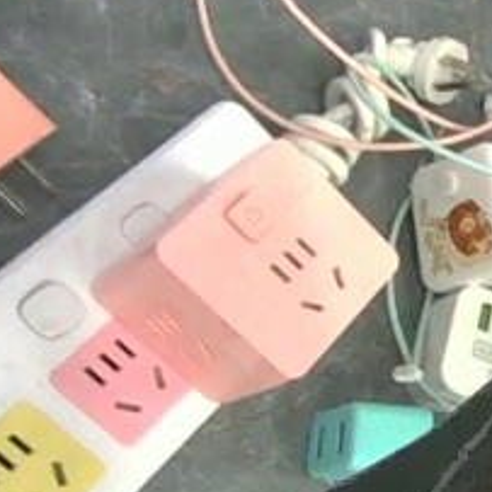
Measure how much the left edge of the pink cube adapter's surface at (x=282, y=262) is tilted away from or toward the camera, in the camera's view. 25° toward.
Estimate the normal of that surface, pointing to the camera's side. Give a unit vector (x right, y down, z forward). (0.39, -0.23, -0.89)
